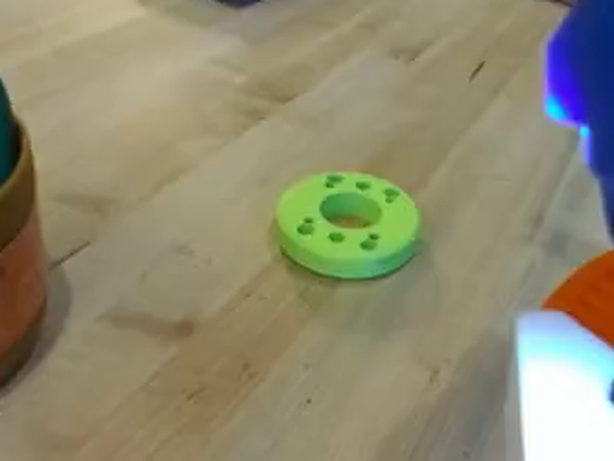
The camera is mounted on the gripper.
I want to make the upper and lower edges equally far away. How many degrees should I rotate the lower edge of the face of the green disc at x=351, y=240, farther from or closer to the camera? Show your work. Normal (right, down, forward): x=0.04, y=-0.76, z=-0.65
Result: turn it farther from the camera by 49 degrees
